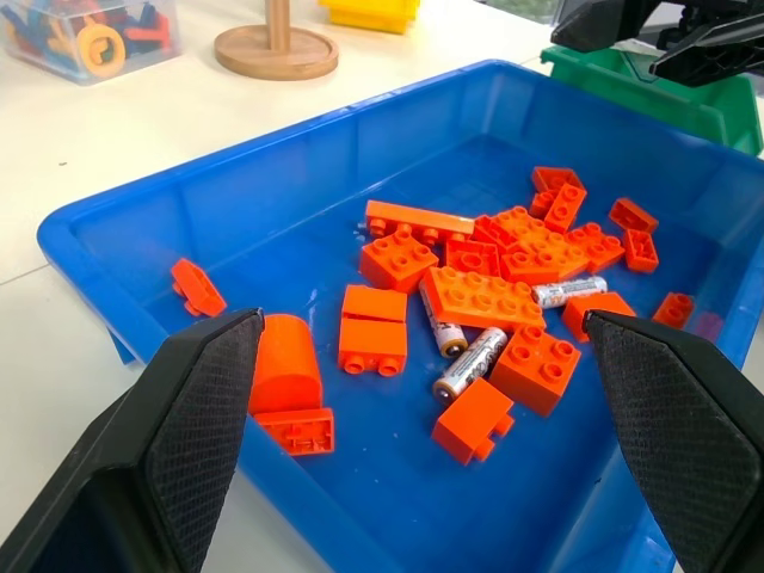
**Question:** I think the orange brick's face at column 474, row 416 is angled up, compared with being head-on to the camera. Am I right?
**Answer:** yes

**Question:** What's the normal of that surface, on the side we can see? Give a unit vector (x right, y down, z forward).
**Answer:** [0.07, -0.71, -0.70]

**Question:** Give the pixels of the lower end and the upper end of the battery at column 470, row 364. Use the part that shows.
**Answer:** column 437, row 398 and column 502, row 330

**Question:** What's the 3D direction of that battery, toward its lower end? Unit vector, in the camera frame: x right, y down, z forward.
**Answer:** [-0.67, 0.51, -0.54]

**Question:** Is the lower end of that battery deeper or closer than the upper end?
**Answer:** closer

